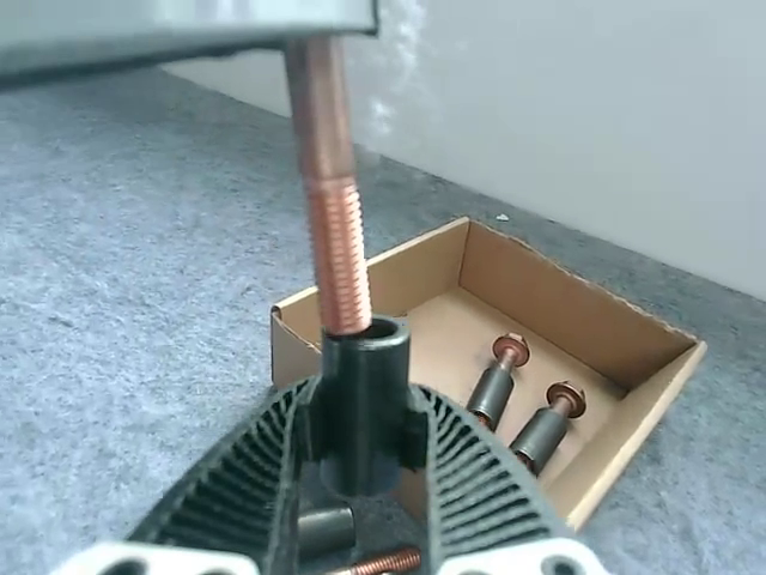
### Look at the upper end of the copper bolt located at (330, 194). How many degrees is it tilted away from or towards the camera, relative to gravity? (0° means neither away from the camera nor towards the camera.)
13 degrees away from the camera

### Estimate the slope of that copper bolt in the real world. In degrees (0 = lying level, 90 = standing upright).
73 degrees

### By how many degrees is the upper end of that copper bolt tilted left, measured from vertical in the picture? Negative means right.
7

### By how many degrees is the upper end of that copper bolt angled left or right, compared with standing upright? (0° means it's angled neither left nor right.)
11 degrees left

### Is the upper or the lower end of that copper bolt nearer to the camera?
the upper end

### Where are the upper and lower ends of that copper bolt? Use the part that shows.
(311, 37) and (347, 334)

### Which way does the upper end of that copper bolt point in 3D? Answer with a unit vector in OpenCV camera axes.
x=-0.08, y=-0.91, z=-0.41

